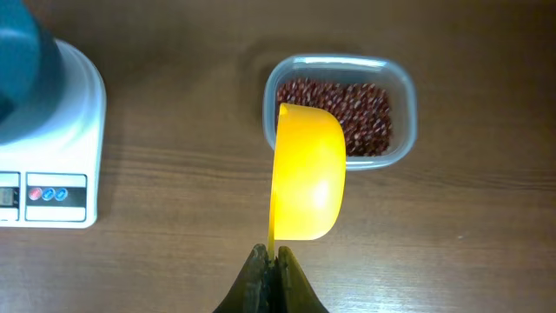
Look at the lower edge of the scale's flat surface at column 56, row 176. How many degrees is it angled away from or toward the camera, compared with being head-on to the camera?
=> away by 3°
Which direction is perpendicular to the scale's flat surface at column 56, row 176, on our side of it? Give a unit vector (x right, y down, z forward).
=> [0.07, -0.01, -1.00]
